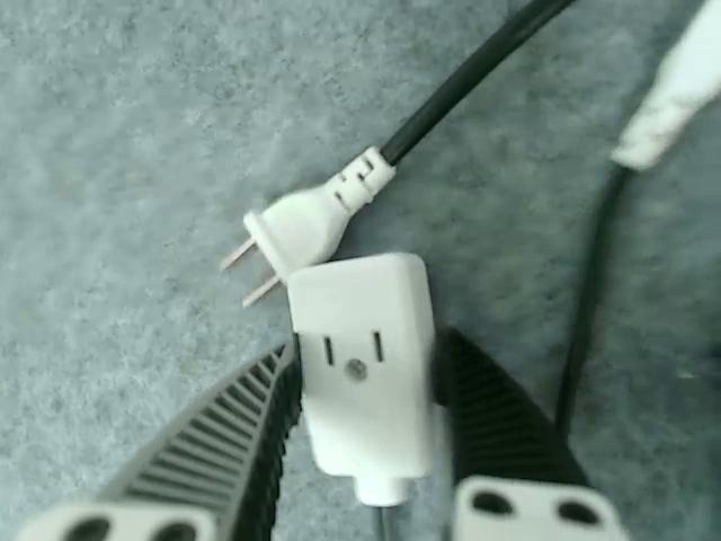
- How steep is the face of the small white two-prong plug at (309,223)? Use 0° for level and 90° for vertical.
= 13 degrees
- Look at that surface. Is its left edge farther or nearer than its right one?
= Farther
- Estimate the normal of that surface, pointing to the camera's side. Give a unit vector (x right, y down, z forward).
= (-0.16, 0.04, -0.99)
